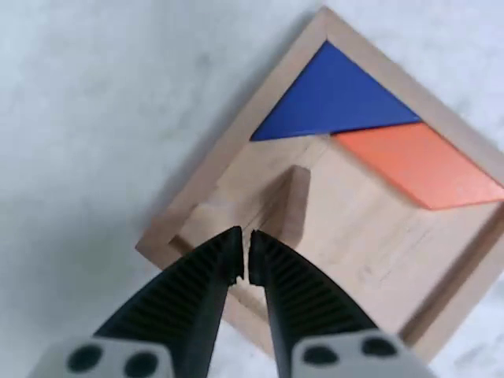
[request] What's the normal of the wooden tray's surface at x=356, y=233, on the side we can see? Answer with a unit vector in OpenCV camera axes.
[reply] x=0.05, y=0.05, z=-1.00
